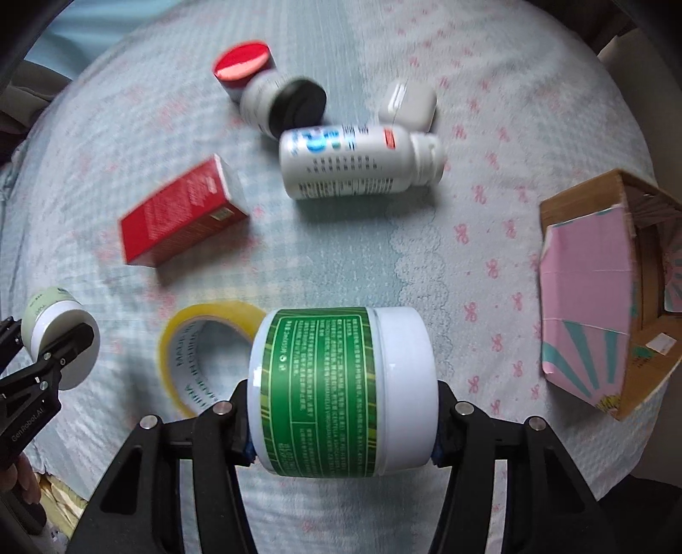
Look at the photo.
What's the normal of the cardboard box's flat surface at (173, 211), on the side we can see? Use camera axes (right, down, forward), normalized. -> (-0.02, -0.01, -1.00)
